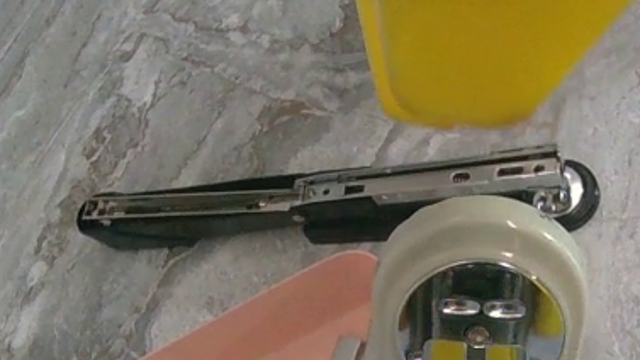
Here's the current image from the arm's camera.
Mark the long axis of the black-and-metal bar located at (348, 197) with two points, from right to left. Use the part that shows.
(597, 167) and (78, 232)
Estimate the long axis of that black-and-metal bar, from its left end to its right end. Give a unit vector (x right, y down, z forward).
[0.88, -0.13, -0.46]
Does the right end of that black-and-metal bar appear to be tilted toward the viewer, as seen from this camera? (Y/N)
Y
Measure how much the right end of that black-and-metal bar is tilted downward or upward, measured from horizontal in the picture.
7° up
